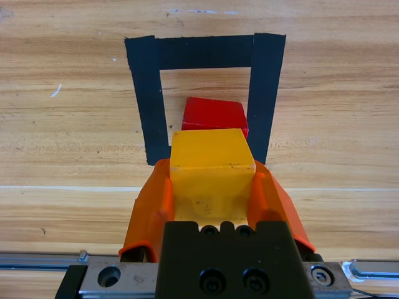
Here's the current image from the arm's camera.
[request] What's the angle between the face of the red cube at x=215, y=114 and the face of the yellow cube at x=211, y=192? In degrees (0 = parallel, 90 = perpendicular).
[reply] 90°
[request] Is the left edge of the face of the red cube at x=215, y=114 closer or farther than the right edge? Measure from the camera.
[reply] closer
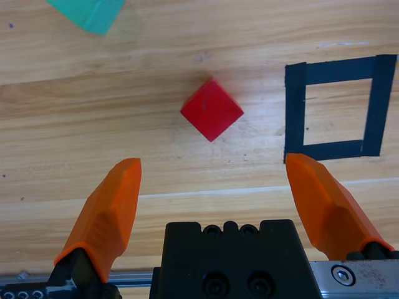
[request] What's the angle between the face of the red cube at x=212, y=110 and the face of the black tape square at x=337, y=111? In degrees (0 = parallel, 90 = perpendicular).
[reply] 1°
